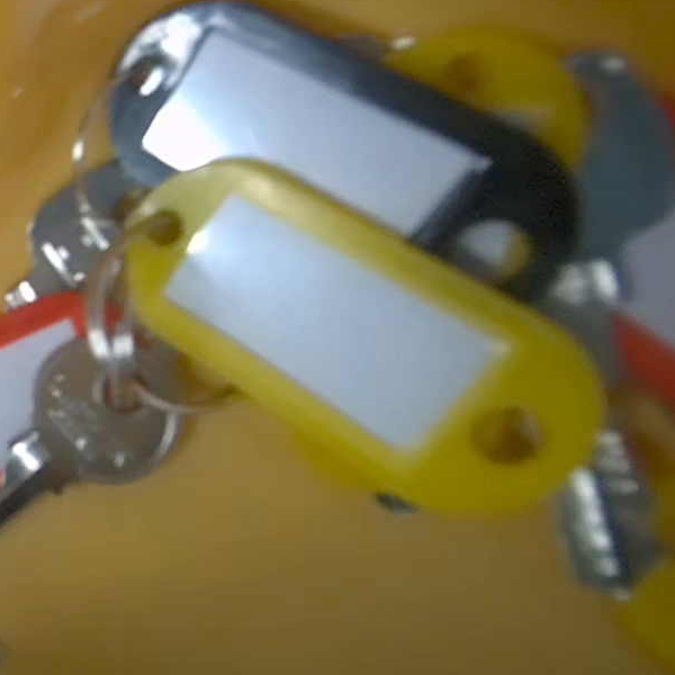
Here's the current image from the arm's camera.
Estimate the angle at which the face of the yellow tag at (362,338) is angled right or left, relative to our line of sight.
15° right
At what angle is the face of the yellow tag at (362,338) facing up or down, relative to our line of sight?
1° down
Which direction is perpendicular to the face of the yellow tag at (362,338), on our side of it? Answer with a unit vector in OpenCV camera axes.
[0.24, 0.01, -0.97]
